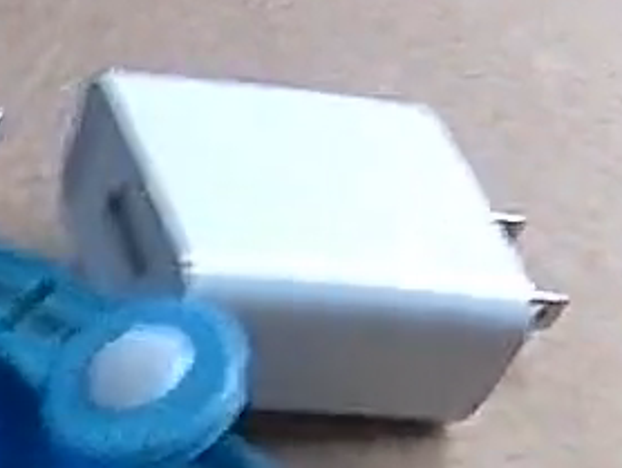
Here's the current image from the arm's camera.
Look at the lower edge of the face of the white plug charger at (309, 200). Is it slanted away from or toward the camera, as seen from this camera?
Toward the camera
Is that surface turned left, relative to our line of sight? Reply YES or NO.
NO
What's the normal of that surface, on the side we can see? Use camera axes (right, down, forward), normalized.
(0.38, -0.67, -0.64)
